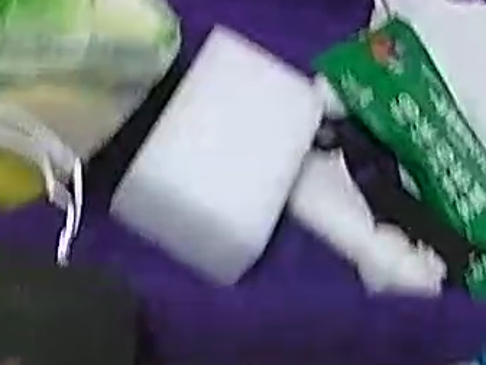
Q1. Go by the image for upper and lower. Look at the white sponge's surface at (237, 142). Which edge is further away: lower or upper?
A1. The upper edge.

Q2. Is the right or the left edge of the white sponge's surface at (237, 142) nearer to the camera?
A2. The left edge.

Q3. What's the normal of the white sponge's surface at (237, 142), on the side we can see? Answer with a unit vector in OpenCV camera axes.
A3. (0.43, -0.48, -0.77)

